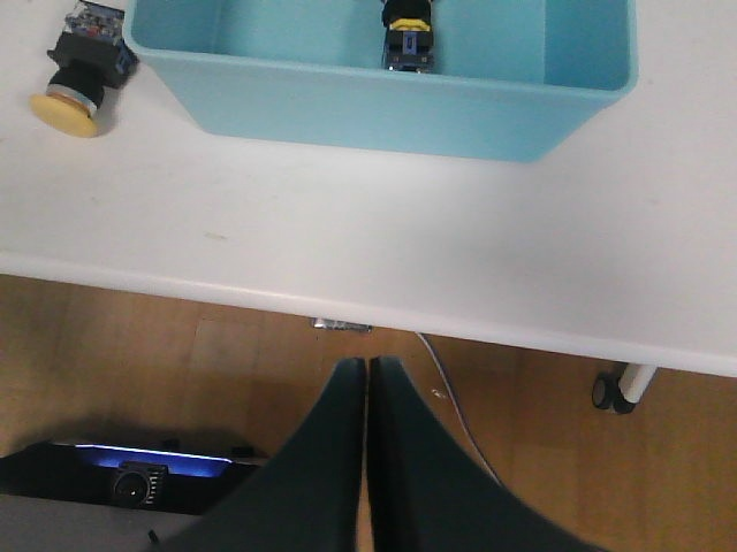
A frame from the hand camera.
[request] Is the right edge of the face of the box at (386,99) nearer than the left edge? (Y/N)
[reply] Y
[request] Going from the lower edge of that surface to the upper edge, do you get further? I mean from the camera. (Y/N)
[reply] N
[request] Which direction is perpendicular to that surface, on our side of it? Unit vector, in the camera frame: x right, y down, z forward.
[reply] [-0.08, 0.99, -0.12]
